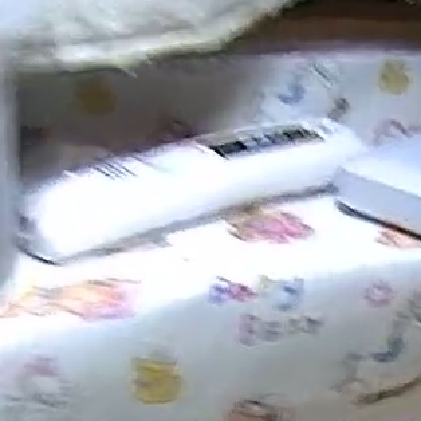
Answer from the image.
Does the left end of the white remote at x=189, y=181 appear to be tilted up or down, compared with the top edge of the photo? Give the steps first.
Ends: left x=19, y=234; right x=364, y=143
Result: down
